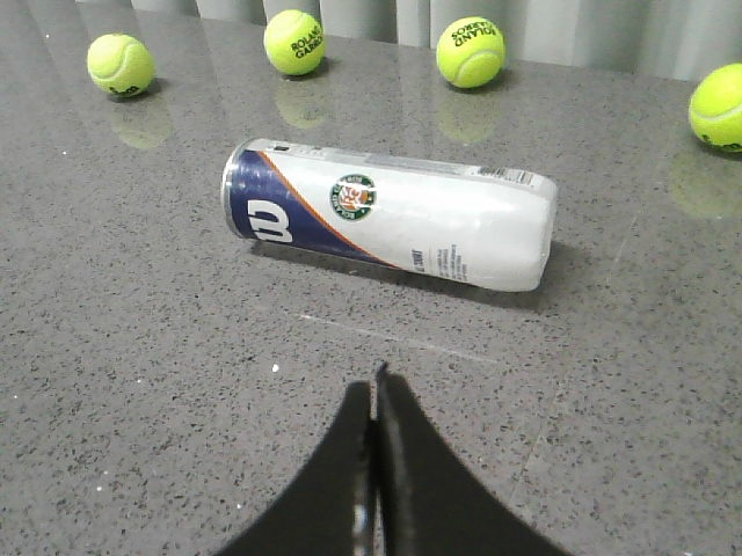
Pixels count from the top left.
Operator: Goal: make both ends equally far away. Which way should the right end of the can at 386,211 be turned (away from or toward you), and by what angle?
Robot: turn it 20° away from me
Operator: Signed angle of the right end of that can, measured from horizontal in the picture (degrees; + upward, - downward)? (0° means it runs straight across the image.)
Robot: -10
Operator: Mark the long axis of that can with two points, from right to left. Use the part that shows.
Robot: 552,240 and 221,182
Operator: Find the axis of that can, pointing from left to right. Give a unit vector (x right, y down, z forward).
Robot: (0.93, 0.20, -0.32)
